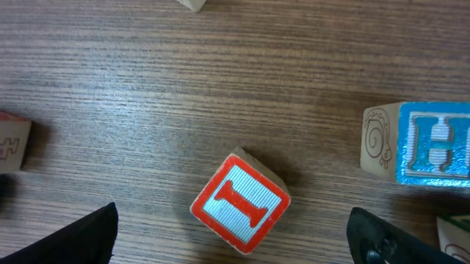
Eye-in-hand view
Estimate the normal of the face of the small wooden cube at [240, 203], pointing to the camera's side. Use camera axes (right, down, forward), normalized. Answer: (-0.11, 0.02, -0.99)
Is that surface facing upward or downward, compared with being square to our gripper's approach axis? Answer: upward
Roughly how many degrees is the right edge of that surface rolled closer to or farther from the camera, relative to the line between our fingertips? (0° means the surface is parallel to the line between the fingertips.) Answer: closer to the camera by 6 degrees
